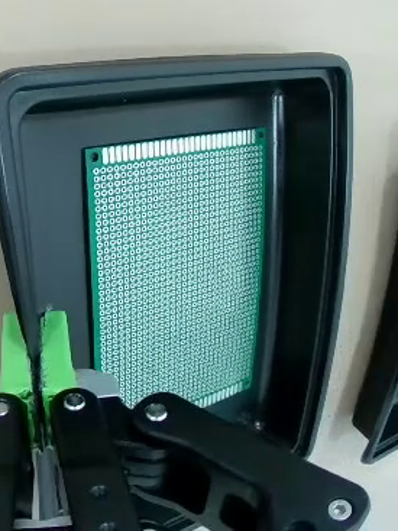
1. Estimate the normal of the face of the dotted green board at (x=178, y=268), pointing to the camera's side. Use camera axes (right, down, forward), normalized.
x=0.56, y=0.31, z=-0.76
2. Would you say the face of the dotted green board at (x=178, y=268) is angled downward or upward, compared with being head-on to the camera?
down
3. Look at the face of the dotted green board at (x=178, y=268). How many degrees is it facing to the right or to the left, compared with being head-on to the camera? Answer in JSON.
{"direction": "right", "degrees": 34}
